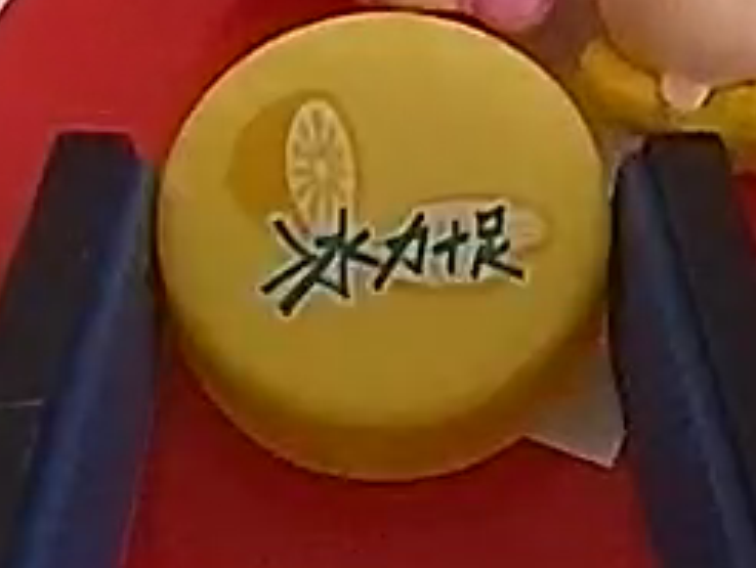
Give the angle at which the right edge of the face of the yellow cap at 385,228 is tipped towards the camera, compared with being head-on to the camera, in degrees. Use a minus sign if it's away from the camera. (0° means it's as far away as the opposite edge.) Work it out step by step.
Normal (right, down, forward): [-0.07, -0.27, -0.96]
Result: 4
